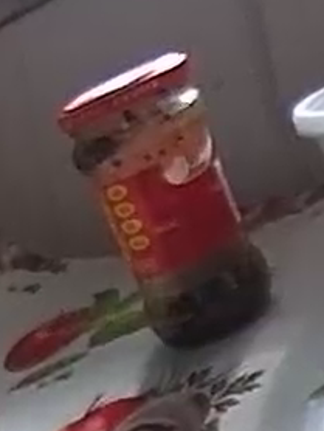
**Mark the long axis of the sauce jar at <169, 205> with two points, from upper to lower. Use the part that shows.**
<119, 75> and <224, 334>

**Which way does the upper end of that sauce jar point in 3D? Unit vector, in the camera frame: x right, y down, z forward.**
x=-0.41, y=-0.89, z=-0.22

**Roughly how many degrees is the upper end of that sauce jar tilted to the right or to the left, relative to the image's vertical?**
left by 22°

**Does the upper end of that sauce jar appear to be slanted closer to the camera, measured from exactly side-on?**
yes

